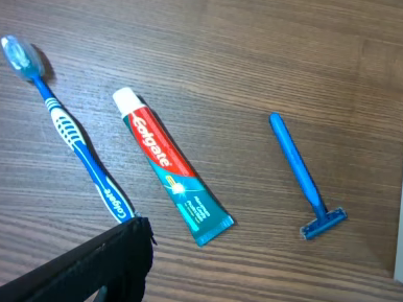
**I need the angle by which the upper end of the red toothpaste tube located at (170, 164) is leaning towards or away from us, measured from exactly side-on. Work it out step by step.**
Ends: upper (120, 89); lower (217, 235)
Axis, lower to upper (right, down, forward): (-0.54, -0.84, 0.09)
Result: 7 degrees away

